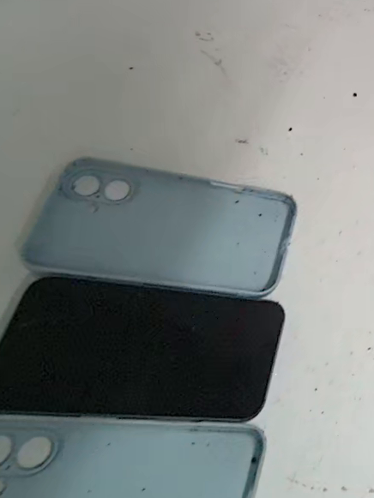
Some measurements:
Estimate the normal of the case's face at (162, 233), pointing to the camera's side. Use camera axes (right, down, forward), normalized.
(0.00, -0.37, -0.93)
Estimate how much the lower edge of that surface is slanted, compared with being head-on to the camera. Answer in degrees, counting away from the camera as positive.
-23
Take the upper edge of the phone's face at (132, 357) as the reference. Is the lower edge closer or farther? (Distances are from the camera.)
closer
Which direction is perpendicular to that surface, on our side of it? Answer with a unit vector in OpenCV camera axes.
(0.02, -0.35, -0.94)
